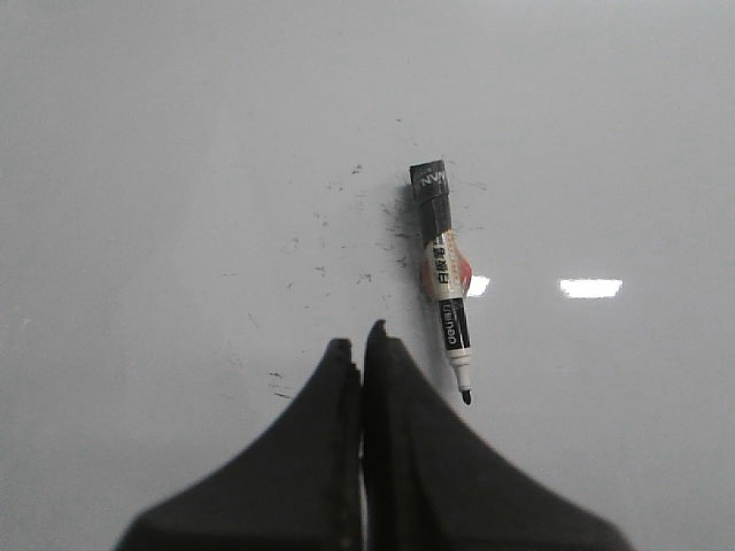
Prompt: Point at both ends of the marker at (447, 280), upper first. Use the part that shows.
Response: (427, 162) and (467, 403)

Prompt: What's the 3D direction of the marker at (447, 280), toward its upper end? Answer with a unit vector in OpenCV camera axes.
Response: (-0.16, -0.99, 0.00)

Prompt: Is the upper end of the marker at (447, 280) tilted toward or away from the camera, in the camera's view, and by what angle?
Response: 2 degrees toward the camera

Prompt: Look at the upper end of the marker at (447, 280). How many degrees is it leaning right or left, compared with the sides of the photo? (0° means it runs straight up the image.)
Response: 9 degrees left

